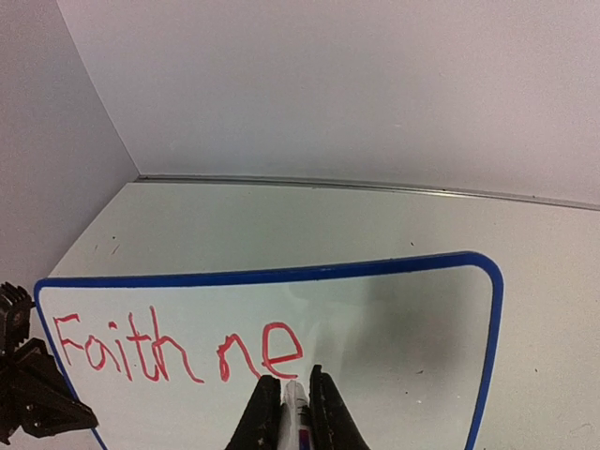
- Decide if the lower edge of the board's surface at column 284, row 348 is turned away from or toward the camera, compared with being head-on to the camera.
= away from the camera
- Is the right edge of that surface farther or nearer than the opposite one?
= nearer
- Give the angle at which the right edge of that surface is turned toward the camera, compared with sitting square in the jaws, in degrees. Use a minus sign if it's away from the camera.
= 9
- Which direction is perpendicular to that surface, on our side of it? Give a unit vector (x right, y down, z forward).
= (-0.13, 0.21, -0.97)
